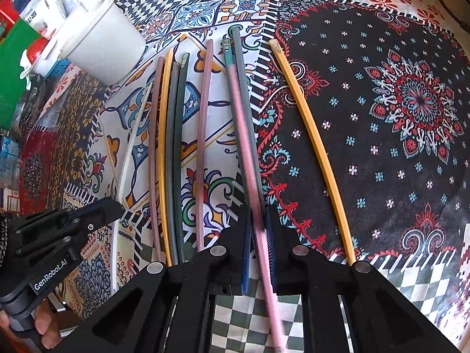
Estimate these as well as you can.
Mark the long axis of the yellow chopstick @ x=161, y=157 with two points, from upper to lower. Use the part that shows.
x=171, y=48 and x=170, y=266
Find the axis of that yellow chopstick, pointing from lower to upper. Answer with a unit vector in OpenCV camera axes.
(-0.10, -0.98, 0.18)
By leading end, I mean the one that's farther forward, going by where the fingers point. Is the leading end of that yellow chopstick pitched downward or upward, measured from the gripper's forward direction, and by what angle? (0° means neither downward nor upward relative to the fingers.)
Up by 61°
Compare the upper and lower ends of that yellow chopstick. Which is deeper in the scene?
Upper
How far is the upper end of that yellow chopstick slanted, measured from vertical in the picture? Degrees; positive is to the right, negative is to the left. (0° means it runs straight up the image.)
0
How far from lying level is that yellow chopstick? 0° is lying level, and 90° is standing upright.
0°
